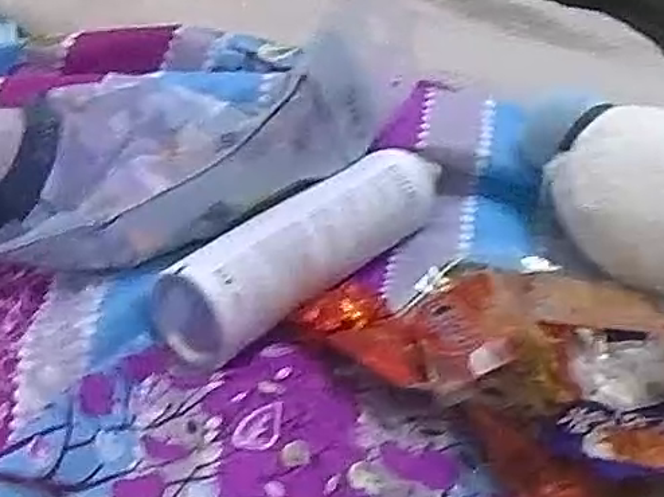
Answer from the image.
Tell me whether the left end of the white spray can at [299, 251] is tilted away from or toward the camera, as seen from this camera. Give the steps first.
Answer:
Ends: left [163, 344]; right [440, 165]
Axis, right to left (right, down, forward): (-0.63, 0.39, -0.68)
Result: toward
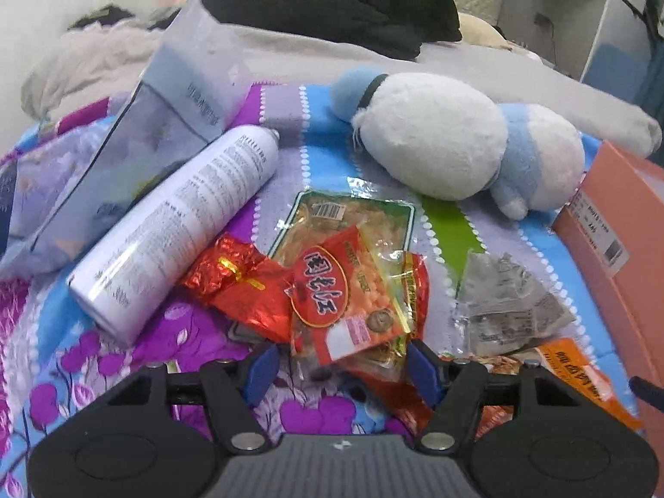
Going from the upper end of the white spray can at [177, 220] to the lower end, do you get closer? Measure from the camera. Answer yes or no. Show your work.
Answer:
Ends: lower [94, 320]; upper [274, 130]
Axis, upper to lower (right, down, forward): (-0.35, 0.67, -0.66)
Result: yes
